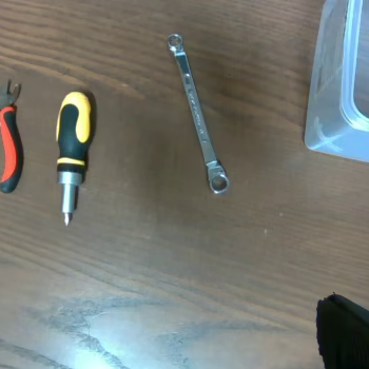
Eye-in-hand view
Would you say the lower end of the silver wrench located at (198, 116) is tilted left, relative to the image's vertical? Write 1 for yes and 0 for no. 0
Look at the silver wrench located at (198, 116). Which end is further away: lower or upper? upper
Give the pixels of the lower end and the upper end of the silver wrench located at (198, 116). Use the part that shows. (221, 193) and (173, 34)
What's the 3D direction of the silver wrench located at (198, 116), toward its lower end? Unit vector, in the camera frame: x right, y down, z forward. (0.27, 0.96, -0.09)
